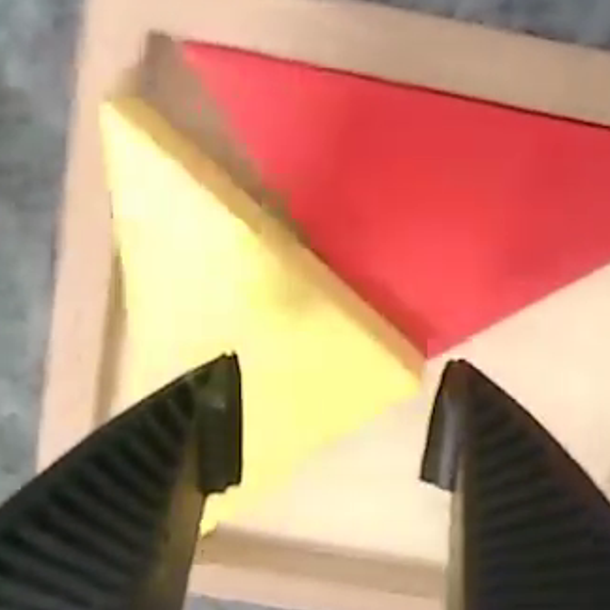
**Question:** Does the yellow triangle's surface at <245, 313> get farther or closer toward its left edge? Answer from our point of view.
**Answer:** farther

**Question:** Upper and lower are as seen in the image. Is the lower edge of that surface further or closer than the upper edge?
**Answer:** further

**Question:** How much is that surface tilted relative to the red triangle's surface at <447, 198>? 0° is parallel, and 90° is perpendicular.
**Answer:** 10°

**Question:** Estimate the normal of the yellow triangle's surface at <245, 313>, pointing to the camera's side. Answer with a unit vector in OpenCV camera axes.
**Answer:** x=-0.16, y=0.51, z=-0.84

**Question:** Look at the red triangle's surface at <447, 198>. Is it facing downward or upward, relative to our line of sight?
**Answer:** down

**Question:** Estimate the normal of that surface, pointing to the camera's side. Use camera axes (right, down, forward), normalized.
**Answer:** x=0.00, y=0.46, z=-0.89

